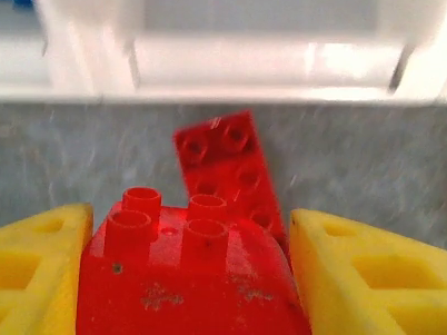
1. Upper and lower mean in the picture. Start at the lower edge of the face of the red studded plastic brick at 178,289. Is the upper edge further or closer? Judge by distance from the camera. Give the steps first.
Normal (right, down, forward): x=0.12, y=-0.74, z=-0.66
Result: Further
